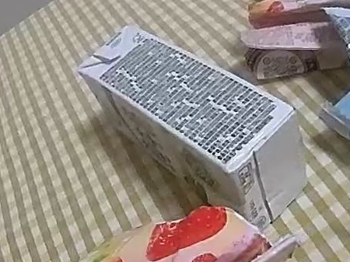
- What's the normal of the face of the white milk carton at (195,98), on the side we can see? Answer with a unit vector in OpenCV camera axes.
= (-0.32, -0.62, -0.72)
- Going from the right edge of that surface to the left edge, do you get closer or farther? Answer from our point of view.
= Farther.
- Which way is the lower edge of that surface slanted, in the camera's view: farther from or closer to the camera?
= Closer.
